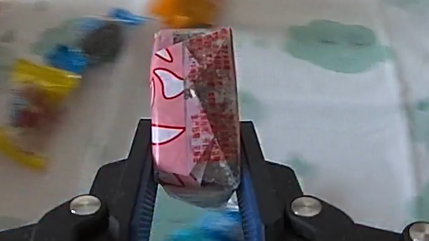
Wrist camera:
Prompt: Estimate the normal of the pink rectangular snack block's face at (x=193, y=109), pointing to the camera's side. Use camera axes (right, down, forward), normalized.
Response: (-0.05, -0.35, -0.93)

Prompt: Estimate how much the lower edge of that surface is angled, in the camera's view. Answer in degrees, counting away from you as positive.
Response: -22

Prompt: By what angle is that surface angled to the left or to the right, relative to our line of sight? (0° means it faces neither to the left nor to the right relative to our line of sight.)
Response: left by 6°

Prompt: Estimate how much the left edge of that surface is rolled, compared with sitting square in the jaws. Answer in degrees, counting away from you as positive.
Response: 6

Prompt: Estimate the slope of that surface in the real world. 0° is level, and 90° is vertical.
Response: 8°

